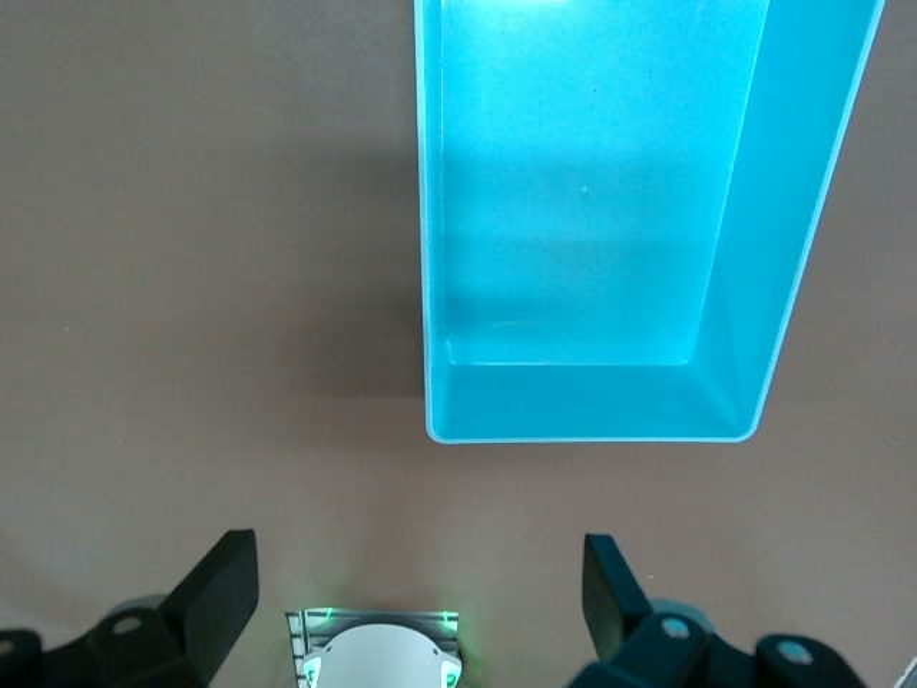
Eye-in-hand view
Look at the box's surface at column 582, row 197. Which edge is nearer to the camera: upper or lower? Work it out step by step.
Normal (right, down, forward): (0.00, 0.44, -0.90)
Result: Upper
